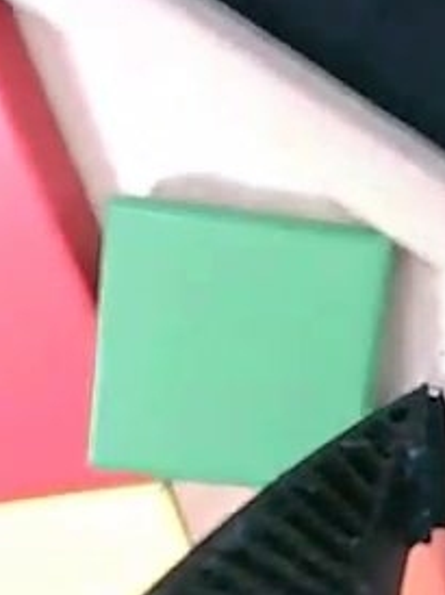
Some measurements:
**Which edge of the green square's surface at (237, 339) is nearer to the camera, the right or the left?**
Right.

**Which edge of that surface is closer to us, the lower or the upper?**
Upper.

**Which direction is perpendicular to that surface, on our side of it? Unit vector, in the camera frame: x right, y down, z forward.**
[-0.32, 0.31, -0.89]

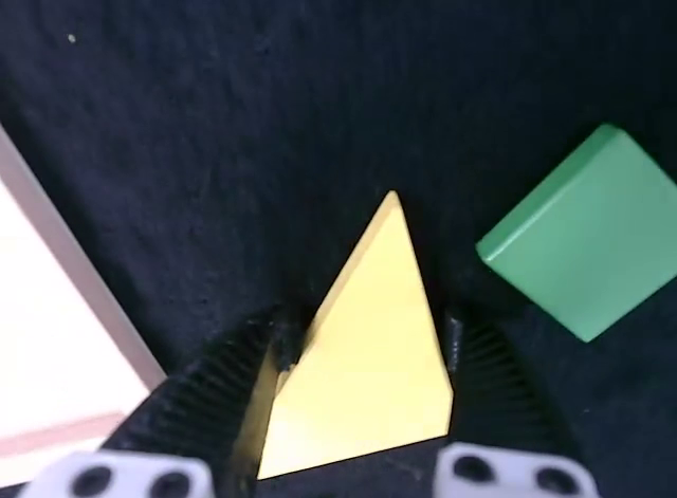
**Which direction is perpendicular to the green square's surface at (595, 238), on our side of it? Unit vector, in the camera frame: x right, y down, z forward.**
[-0.10, 0.42, -0.90]

